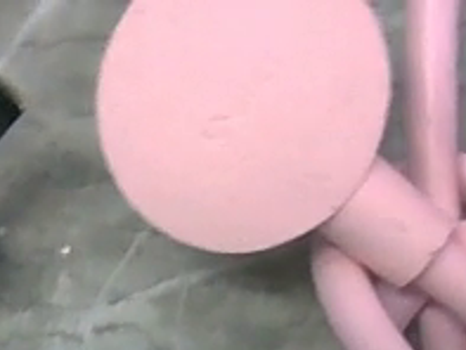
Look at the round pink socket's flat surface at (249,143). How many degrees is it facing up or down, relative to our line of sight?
4 degrees down
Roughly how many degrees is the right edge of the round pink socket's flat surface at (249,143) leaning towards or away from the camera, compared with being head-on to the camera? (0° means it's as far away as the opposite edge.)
2 degrees away from the camera
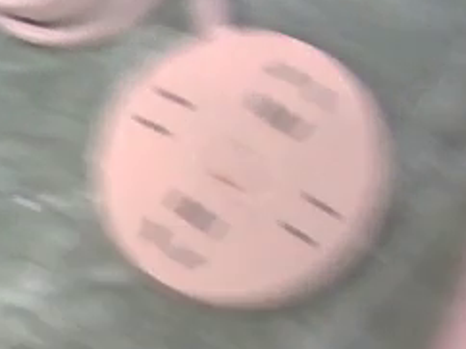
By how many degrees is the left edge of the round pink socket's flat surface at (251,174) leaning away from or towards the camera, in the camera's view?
9 degrees towards the camera
